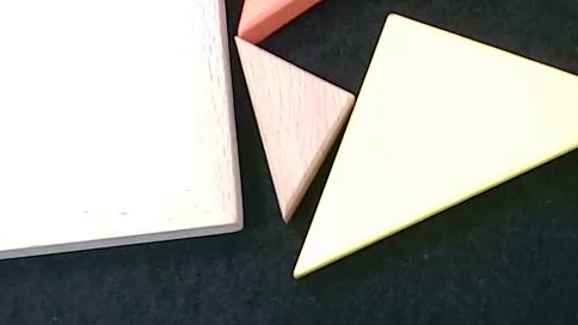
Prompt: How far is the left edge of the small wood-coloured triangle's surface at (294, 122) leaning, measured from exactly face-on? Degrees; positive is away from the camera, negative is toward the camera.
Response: 3

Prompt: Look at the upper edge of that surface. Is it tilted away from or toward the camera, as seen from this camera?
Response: Away.

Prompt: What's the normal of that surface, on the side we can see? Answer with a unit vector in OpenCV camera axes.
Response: (-0.06, -0.27, -0.96)

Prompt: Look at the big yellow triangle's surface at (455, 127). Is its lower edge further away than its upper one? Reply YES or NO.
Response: NO

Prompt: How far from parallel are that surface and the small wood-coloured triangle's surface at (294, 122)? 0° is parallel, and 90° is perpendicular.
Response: 4°.

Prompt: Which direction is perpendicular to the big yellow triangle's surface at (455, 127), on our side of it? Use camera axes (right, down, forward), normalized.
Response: (-0.08, -0.34, -0.94)

